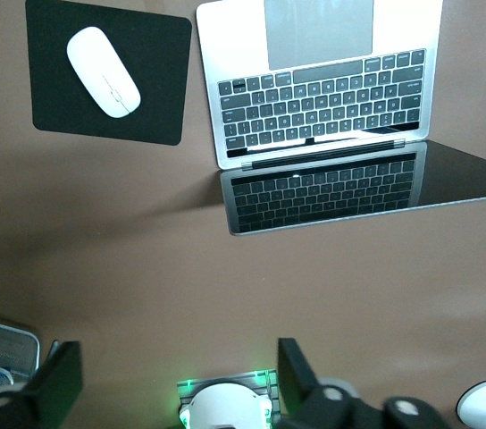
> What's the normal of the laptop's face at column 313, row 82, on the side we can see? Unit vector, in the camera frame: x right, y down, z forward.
(0.12, 0.38, -0.91)
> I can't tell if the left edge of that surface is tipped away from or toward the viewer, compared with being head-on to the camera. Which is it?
Toward.
